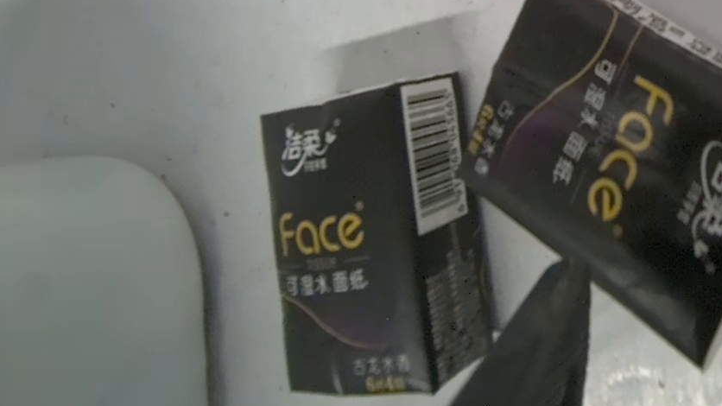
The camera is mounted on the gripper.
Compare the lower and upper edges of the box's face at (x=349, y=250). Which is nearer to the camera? The upper edge.
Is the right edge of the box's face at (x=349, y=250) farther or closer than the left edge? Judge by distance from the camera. Closer.
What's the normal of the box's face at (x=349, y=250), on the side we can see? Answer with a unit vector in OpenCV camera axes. (-0.74, 0.22, -0.63)
